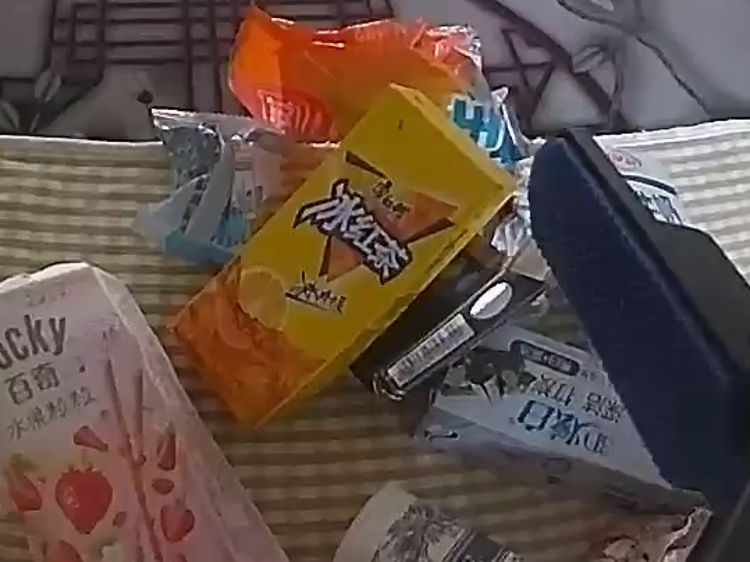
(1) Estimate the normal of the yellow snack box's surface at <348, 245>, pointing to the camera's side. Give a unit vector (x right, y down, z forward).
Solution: (-0.35, 0.08, -0.93)
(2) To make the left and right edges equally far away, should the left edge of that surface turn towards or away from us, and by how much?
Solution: turn it towards us by 22 degrees
